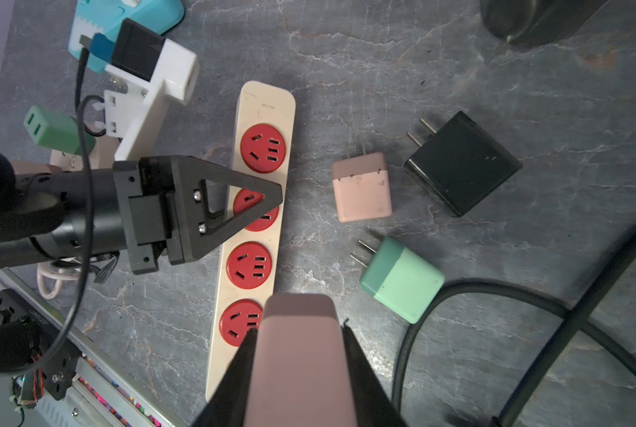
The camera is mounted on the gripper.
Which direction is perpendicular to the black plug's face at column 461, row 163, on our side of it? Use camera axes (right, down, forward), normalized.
[-0.25, -0.02, -0.97]

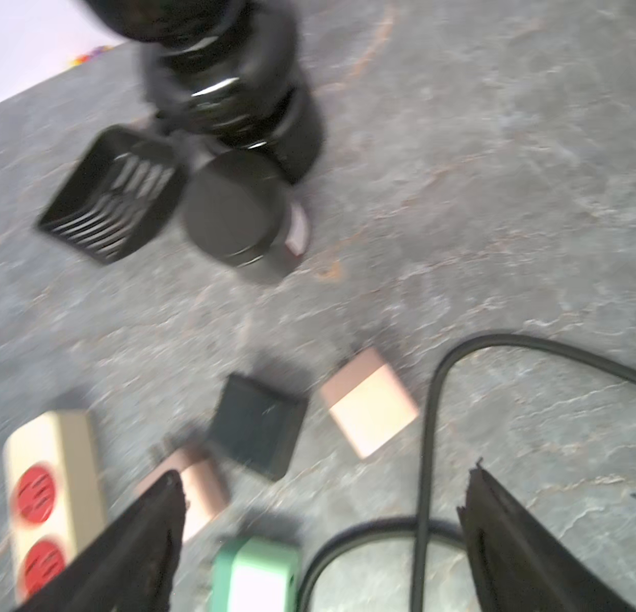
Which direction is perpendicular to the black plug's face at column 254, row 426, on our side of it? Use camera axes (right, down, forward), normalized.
[-0.25, -0.23, -0.94]

